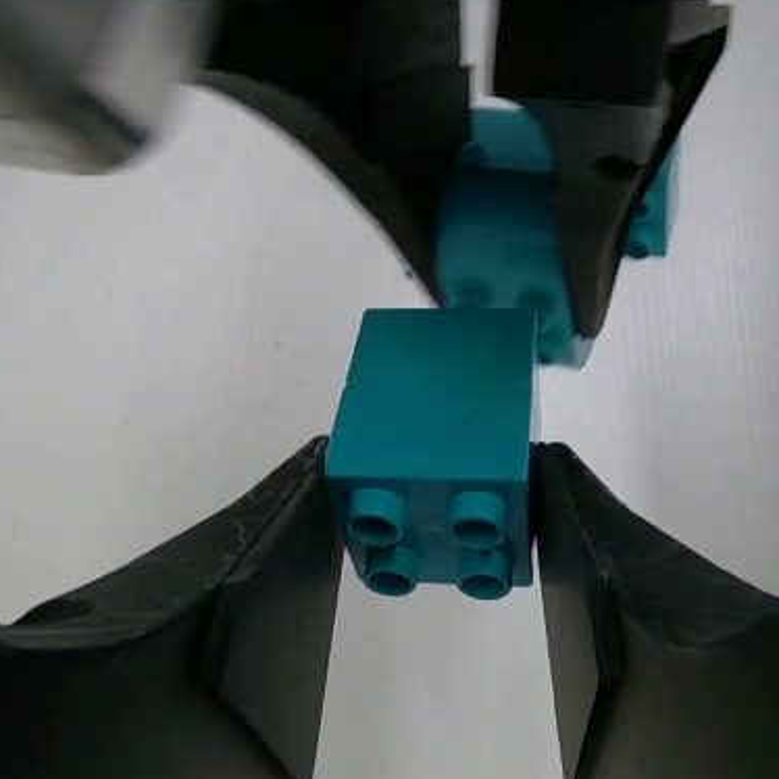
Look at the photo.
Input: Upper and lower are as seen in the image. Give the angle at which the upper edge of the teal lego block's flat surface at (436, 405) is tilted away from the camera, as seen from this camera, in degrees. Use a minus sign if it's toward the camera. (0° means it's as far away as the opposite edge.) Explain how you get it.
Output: Normal (right, down, forward): [-0.14, -0.66, -0.73]
Result: 41
